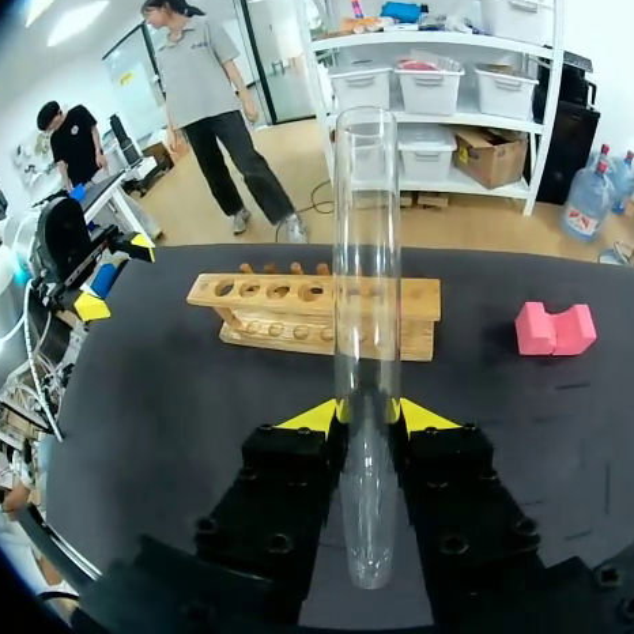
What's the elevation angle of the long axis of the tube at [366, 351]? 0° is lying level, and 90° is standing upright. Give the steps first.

Ends: lower [374, 588]; upper [364, 108]
Axis, upper to lower (right, down, forward): (0.00, 1.00, -0.04)
Up: (-0.25, -0.53, -0.81)
Result: 30 degrees

